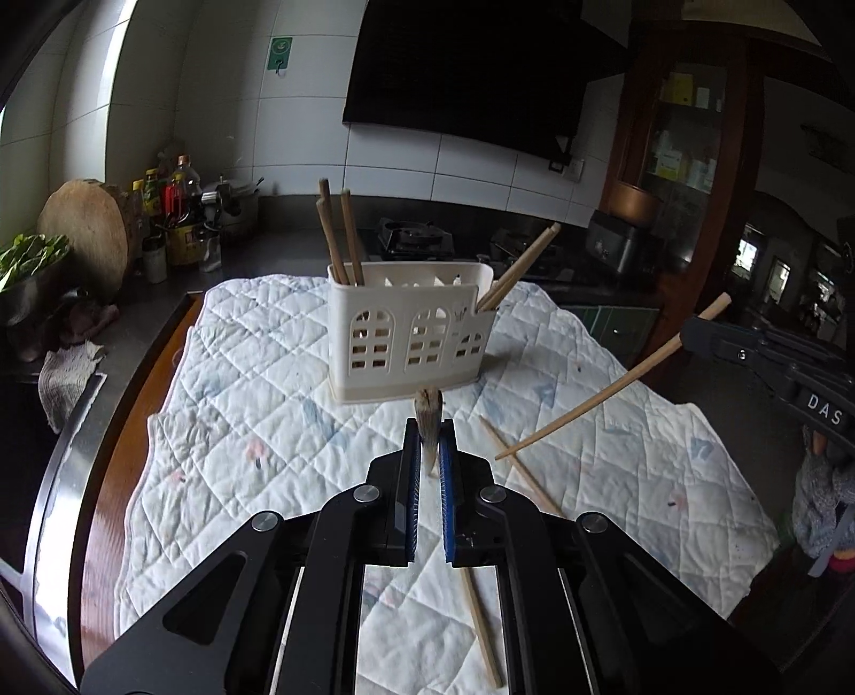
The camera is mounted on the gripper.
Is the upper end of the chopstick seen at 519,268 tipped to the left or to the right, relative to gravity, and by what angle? 23° right.
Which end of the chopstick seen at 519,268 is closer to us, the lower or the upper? Upper.
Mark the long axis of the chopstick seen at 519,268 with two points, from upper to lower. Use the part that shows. 558,223 and 479,313
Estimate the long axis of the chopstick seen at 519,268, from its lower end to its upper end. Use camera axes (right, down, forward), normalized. x=0.37, y=-0.47, z=-0.80
